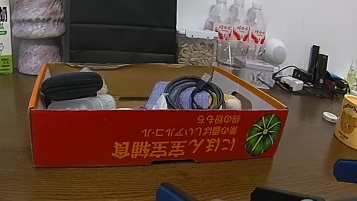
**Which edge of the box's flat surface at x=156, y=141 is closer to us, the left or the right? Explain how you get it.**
Normal (right, down, forward): (0.35, 0.39, -0.85)
Result: left

